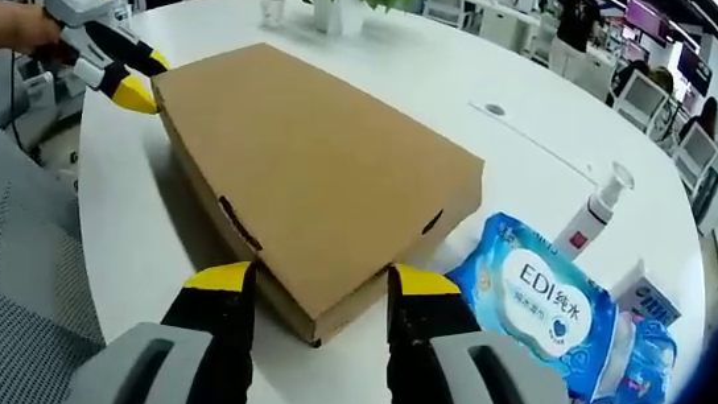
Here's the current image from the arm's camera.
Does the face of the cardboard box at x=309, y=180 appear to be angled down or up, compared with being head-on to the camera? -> up
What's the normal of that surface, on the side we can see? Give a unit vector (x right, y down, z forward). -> (0.13, -0.64, -0.76)
